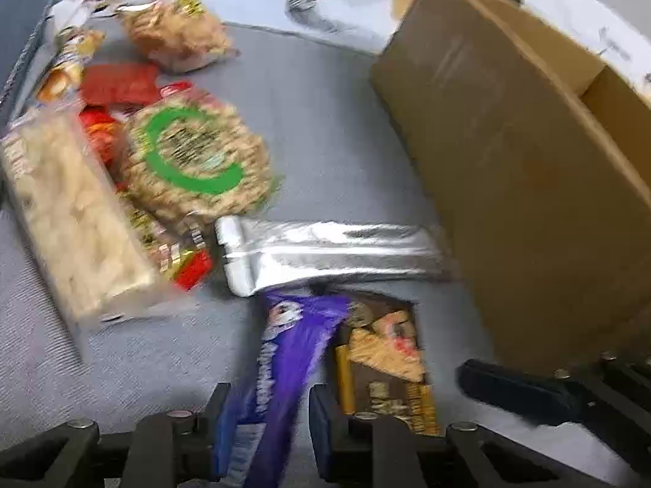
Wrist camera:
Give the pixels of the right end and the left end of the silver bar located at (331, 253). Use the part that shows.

(444, 248) and (217, 259)

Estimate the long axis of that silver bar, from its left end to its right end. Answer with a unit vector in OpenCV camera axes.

x=0.85, y=-0.03, z=0.53

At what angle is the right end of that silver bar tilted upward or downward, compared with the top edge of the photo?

3 degrees upward

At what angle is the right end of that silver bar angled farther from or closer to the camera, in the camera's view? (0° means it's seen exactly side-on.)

35 degrees farther from the camera

